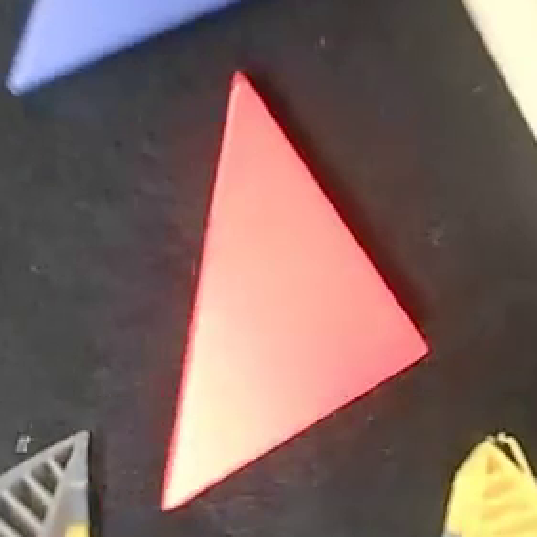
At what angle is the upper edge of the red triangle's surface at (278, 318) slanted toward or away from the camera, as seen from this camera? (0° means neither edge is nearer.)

toward by 22 degrees

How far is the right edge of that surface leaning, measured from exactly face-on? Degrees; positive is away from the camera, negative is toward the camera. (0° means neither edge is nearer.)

5

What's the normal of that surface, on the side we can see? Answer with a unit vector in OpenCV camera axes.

(0.07, 0.32, -0.94)

